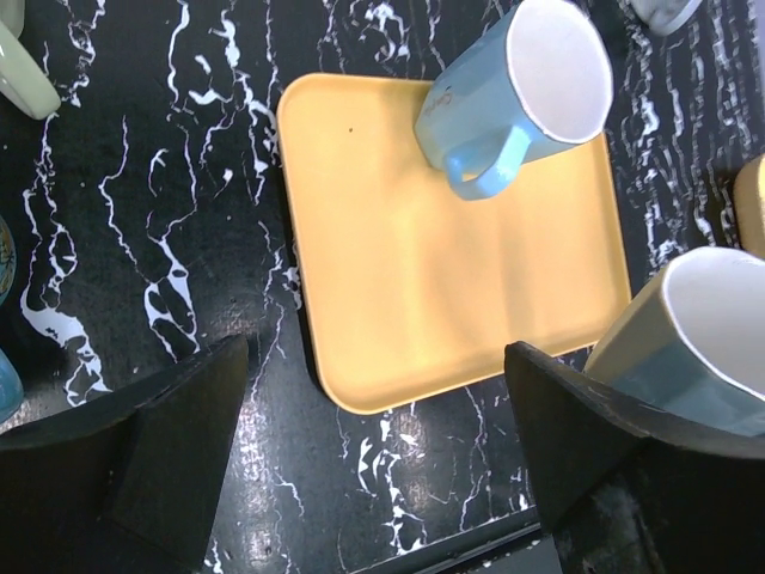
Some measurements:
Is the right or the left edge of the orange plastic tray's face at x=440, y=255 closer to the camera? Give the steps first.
Normal (right, down, forward): x=0.47, y=-0.07, z=-0.88
Result: the left edge

